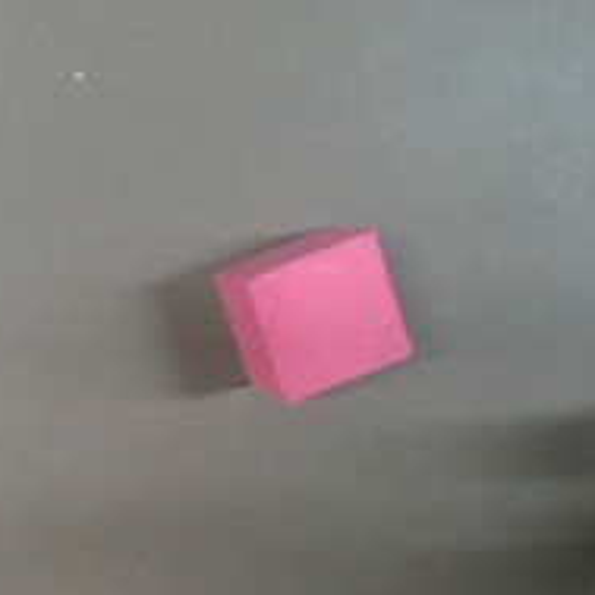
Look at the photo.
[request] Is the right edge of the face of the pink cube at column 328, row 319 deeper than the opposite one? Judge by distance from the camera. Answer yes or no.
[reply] Yes.
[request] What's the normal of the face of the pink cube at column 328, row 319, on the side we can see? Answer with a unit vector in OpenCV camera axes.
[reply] [0.28, 0.07, -0.96]
